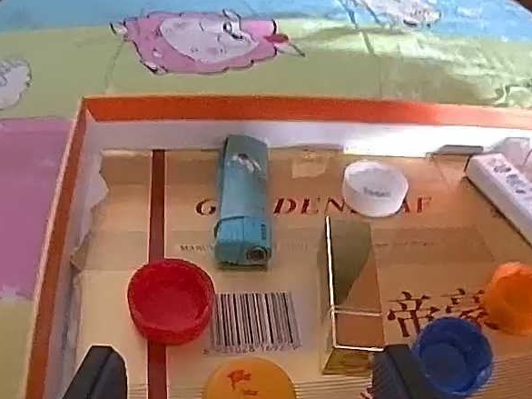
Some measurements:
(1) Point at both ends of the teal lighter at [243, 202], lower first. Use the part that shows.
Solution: [247, 269] and [239, 134]
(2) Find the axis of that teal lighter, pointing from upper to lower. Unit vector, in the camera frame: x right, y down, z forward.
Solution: [0.07, 0.62, -0.78]
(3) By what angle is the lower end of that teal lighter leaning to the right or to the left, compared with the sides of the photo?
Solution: to the right by 3°
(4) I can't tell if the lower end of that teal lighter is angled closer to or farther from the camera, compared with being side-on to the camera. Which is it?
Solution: closer to the camera
